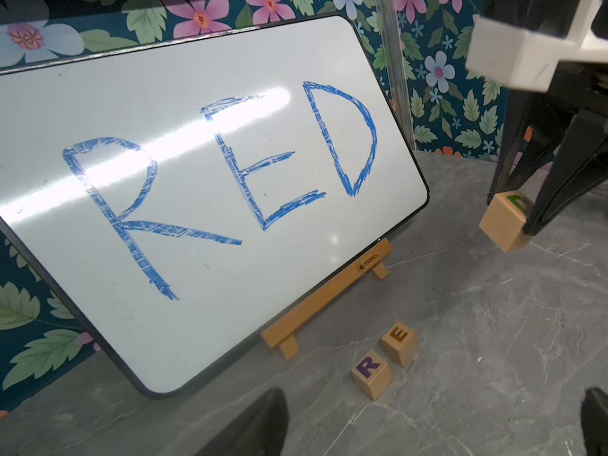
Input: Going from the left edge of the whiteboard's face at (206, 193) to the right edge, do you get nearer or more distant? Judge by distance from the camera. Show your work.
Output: Normal (right, down, forward): x=0.36, y=-0.06, z=-0.93
Result: more distant
